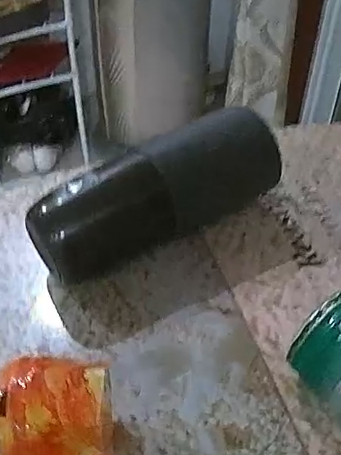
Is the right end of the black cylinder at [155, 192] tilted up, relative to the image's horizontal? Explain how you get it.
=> Ends: right [274, 138]; left [42, 258]
Result: Yes.
